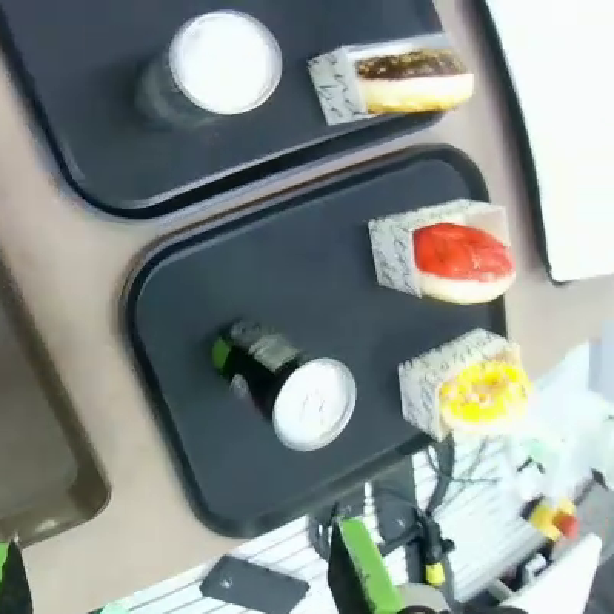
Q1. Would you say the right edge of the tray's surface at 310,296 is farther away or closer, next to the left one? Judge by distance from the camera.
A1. farther away

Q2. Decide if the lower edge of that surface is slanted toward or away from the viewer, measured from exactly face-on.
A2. away

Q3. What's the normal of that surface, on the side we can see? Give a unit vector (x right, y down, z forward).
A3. x=0.48, y=0.21, z=-0.85

